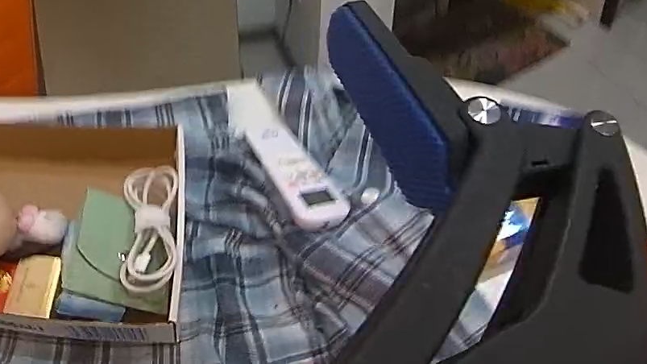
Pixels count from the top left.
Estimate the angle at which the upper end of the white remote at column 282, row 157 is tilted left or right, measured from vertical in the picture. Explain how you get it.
Ends: upper column 232, row 84; lower column 332, row 229
Result: Left by 35°.

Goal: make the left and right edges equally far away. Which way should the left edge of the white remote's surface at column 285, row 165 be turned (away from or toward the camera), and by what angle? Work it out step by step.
Normal (right, down, forward): x=0.11, y=-0.80, z=-0.59
Result: Turn it away from the camera by 8°.

